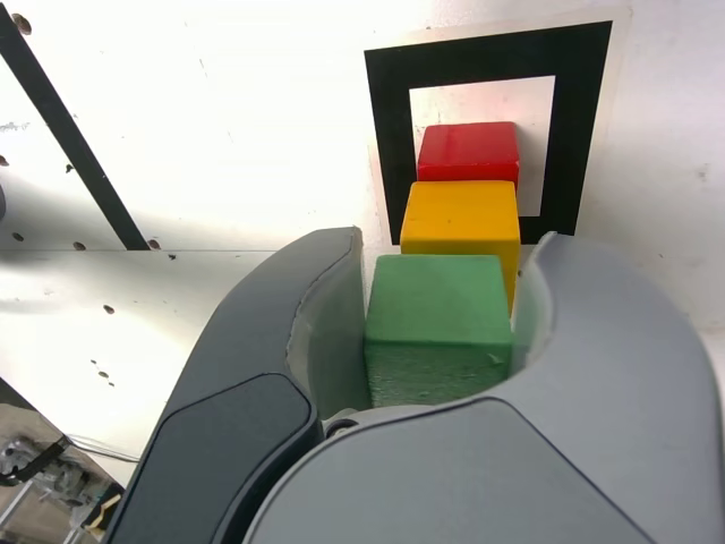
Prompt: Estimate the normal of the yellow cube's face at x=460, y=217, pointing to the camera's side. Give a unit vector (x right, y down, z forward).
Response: [-0.15, -0.74, -0.65]

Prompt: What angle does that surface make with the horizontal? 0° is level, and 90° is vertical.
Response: 89 degrees

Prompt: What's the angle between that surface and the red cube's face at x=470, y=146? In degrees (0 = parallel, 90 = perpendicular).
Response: 0 degrees

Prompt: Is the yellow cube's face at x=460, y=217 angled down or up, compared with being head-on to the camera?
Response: Up

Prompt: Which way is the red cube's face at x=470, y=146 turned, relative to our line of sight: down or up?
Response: Up

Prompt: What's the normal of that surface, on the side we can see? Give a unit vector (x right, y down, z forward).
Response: [-0.15, -0.75, -0.65]

